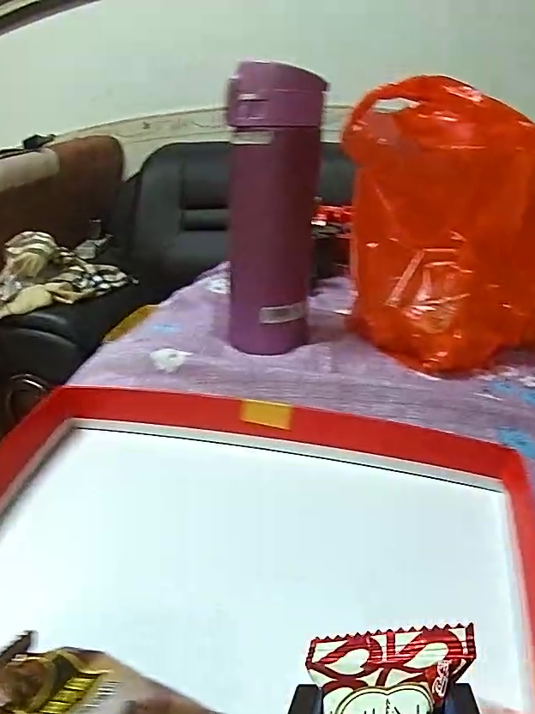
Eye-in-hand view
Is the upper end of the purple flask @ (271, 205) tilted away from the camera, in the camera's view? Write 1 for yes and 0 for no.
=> 0
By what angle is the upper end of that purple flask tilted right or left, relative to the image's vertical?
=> 1° right
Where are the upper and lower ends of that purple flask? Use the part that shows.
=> (277, 59) and (272, 355)
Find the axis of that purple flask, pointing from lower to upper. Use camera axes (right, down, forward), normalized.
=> (-0.04, -0.90, -0.44)
